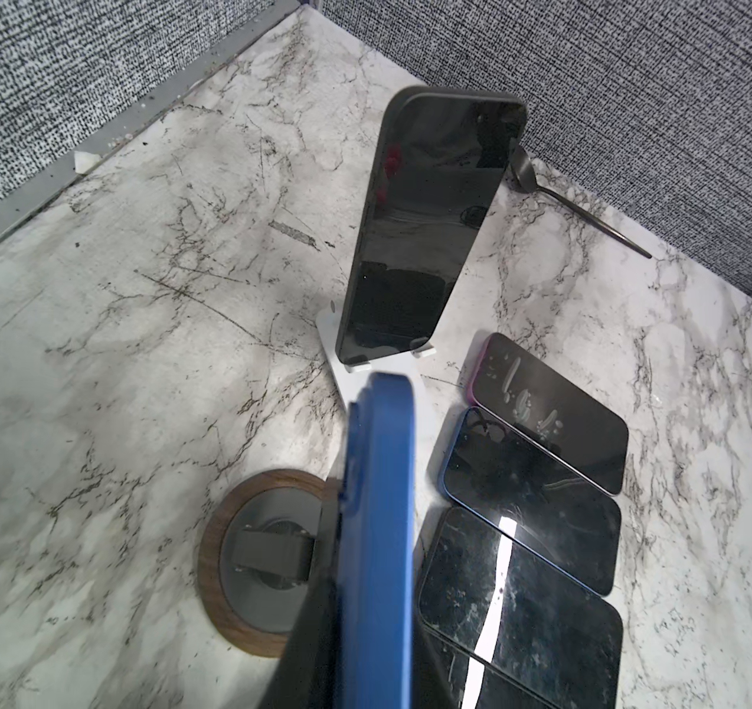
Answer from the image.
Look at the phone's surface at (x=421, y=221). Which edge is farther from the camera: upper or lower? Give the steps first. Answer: Normal (right, down, forward): x=0.40, y=0.73, z=-0.55
Result: Lower.
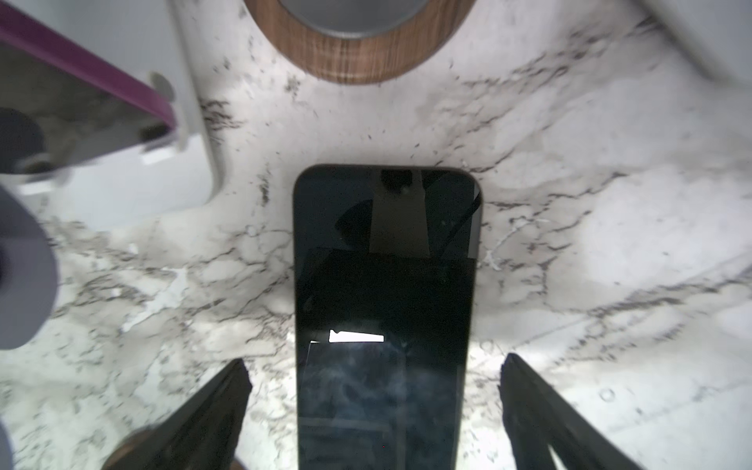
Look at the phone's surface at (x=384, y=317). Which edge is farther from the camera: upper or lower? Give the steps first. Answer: Normal (right, down, forward): x=-0.07, y=0.20, z=-0.98
Result: Lower.
